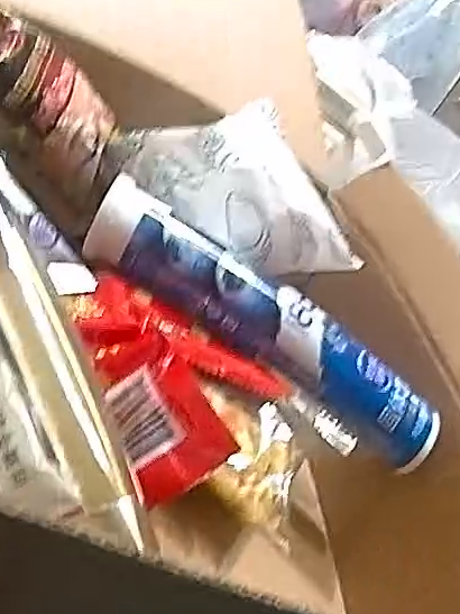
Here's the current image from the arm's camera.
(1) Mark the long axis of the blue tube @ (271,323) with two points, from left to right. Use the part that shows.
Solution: (96,216) and (431,451)
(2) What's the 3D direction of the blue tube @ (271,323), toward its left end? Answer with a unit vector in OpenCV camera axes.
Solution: (-0.85, -0.51, -0.10)
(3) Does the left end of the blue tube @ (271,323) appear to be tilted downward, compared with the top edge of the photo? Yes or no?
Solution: no
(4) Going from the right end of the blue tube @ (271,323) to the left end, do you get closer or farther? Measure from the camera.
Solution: closer
